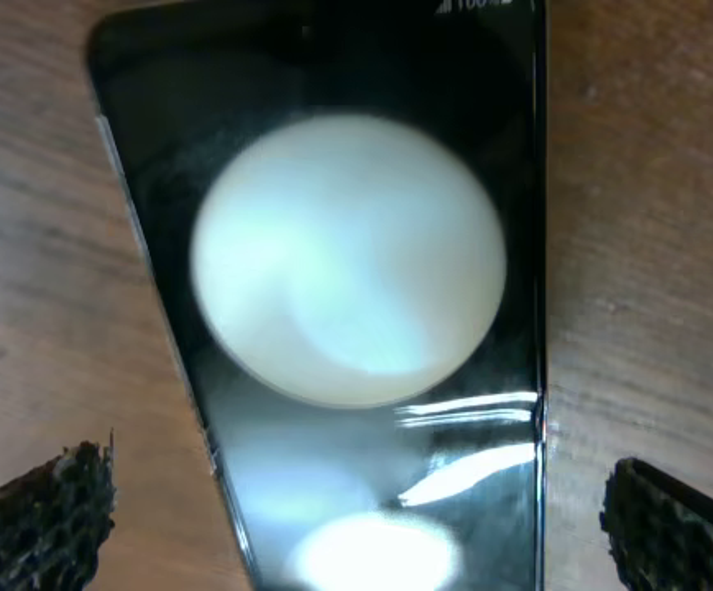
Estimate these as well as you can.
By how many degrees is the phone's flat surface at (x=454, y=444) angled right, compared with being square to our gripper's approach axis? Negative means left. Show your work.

Normal (right, down, forward): x=-0.05, y=0.36, z=-0.93
Fingers: x=0.02, y=-0.44, z=0.90
Result: -1

